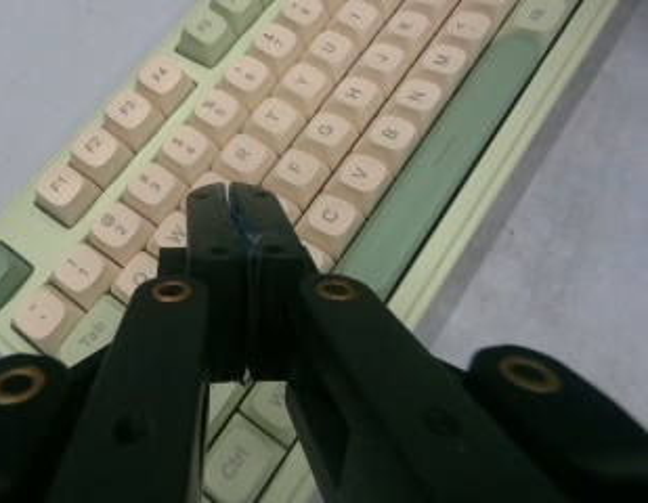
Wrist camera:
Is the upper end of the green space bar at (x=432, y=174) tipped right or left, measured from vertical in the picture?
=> Right
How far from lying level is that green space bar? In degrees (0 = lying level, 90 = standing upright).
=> 0 degrees
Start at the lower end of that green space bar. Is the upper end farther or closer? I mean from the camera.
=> Farther
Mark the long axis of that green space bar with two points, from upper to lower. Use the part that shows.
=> (x=527, y=37) and (x=355, y=284)
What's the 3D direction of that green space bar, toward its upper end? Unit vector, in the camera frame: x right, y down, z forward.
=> x=0.54, y=-0.76, z=0.36
